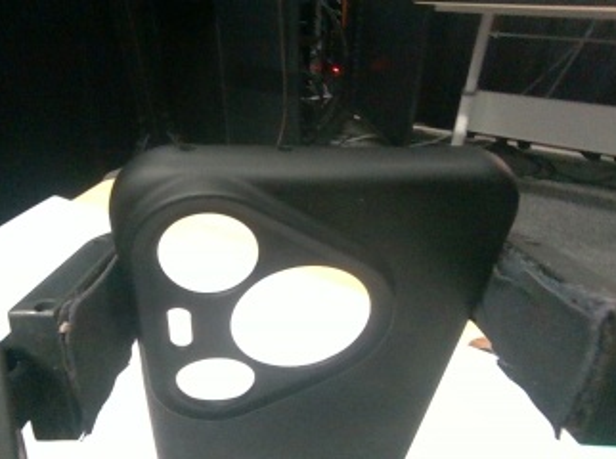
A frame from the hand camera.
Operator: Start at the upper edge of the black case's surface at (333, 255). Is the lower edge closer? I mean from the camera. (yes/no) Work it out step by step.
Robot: Normal (right, down, forward): [0.18, 0.43, -0.89]
Result: No
